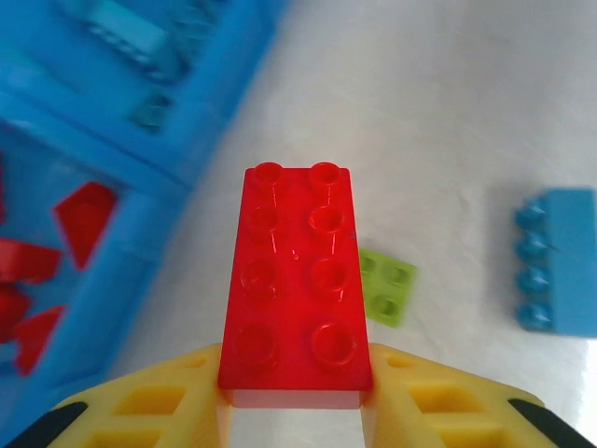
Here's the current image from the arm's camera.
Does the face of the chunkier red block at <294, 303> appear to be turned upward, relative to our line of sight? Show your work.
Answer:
Normal (right, down, forward): [-0.01, -0.59, -0.81]
Result: Yep
